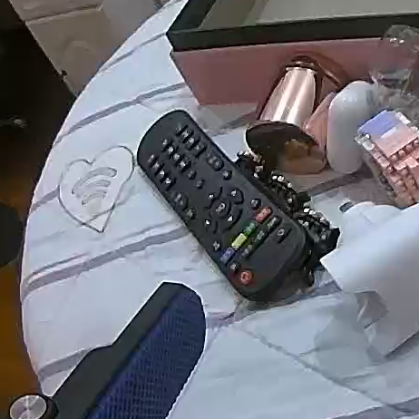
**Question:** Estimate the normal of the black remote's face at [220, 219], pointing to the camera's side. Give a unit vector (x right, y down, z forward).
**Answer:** x=-0.57, y=-0.42, z=-0.70

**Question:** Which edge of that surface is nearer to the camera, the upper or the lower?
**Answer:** The lower edge.

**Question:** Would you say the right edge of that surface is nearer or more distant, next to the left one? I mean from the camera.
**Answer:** Nearer.

